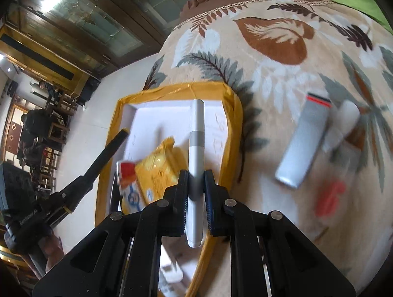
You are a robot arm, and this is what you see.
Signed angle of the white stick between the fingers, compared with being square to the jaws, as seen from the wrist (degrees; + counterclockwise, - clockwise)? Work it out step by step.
Ends: upper 197,99; lower 194,247
Axis, lower to upper (right, down, forward): [0.01, -0.99, 0.17]
Fingers: [-0.01, -0.32, 0.95]
Result: -1
